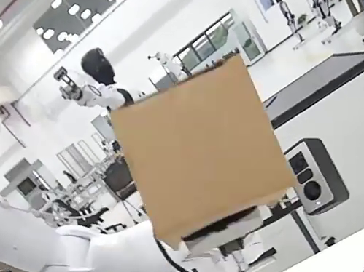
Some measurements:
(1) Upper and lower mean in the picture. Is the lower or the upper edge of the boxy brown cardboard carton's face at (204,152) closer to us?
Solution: the lower edge
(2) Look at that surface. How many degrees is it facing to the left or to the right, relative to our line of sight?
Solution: 6 degrees to the left
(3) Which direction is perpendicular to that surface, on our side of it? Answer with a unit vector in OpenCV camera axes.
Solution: x=-0.16, y=-0.34, z=-0.93
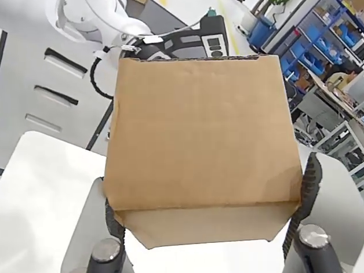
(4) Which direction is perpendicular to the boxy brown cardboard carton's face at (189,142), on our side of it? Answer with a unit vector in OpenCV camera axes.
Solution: x=-0.09, y=-0.50, z=-0.86
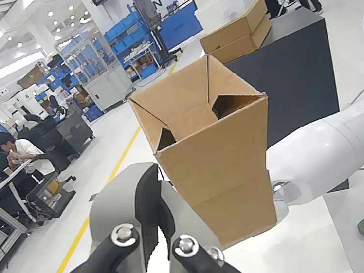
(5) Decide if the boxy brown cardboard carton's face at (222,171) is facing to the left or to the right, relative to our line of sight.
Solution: to the right
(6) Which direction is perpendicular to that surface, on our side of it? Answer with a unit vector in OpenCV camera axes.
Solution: x=0.27, y=0.49, z=-0.83
